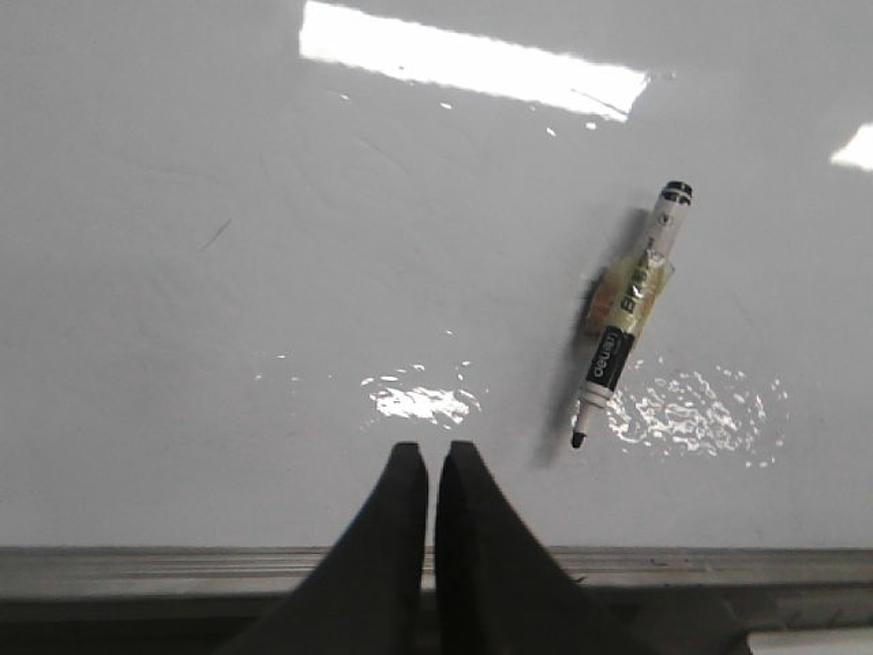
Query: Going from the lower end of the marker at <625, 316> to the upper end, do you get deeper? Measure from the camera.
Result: Yes
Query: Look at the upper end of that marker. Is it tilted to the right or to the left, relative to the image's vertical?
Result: Right
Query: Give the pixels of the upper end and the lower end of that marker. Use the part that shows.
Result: <678, 181> and <574, 447>
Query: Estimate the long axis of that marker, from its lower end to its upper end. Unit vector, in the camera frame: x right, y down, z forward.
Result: x=0.39, y=-0.92, z=0.08
